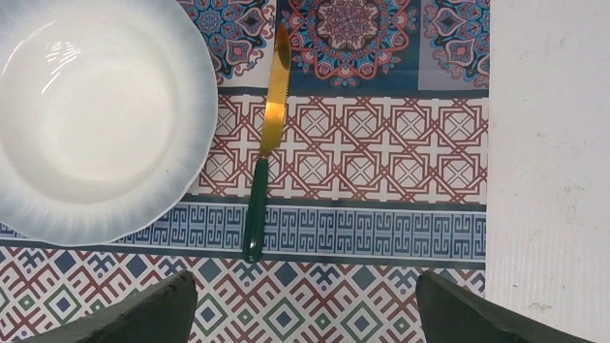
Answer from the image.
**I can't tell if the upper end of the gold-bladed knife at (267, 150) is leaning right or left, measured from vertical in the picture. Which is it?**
Right

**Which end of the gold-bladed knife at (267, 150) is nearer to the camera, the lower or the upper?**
Lower

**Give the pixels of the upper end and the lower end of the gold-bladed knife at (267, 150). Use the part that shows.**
(288, 26) and (248, 262)

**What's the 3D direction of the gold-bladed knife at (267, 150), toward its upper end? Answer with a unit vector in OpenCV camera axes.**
[0.16, -0.96, 0.24]

